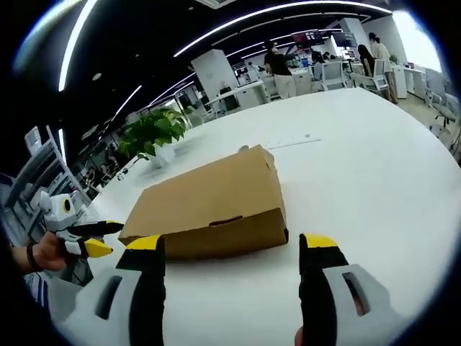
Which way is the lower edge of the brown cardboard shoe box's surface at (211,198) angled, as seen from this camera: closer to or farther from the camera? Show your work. Normal (right, down, forward): x=-0.40, y=-0.76, z=-0.52
Result: closer to the camera
